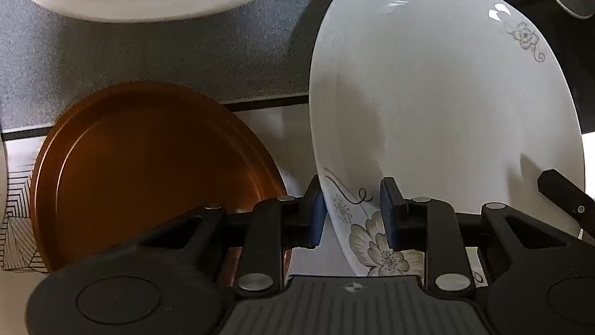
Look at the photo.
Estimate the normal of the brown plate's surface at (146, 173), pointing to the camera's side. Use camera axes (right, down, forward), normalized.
x=0.25, y=0.18, z=-0.95
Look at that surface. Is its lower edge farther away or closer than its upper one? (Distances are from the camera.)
Farther away.
